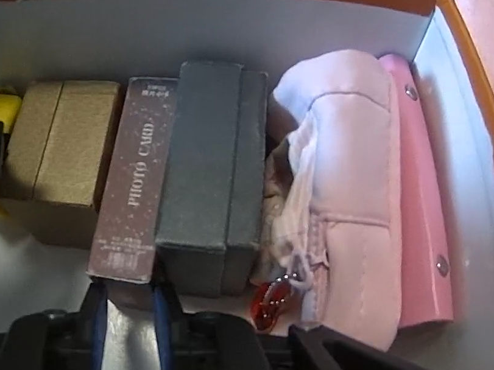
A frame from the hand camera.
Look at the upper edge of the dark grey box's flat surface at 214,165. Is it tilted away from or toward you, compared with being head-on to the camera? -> away
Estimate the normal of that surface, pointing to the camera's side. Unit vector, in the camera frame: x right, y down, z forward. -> (0.06, -0.42, -0.90)
